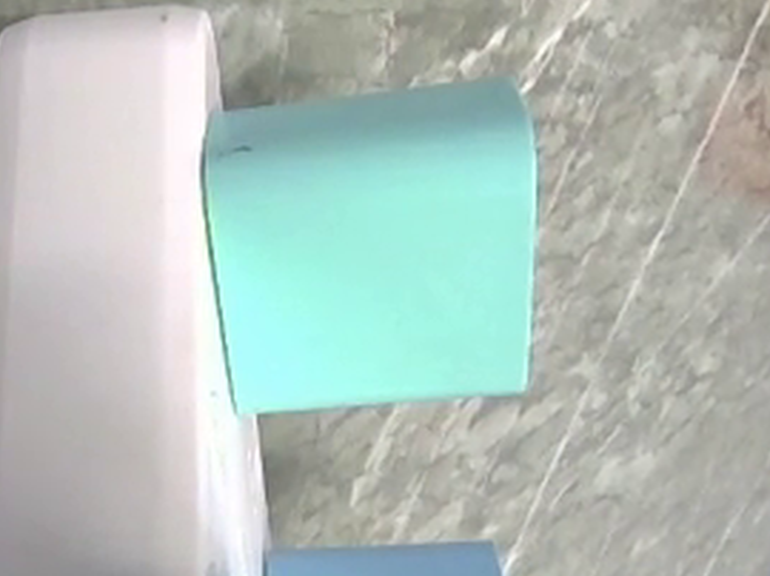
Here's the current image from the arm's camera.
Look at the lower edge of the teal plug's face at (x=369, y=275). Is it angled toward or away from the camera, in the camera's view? Away from the camera.
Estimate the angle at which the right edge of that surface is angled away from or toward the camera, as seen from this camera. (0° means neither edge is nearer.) 5° away from the camera.
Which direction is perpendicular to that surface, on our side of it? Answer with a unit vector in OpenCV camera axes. (0.09, 0.39, -0.92)
